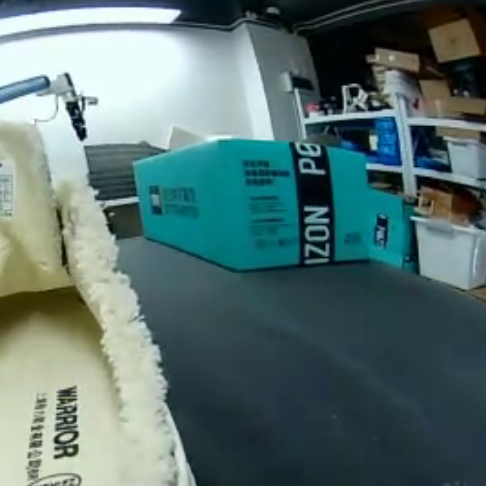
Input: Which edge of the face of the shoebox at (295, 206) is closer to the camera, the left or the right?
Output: The left edge
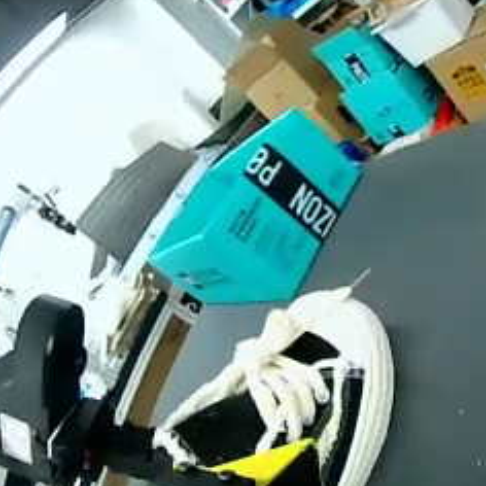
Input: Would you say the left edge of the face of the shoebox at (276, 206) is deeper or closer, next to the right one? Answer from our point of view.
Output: Closer
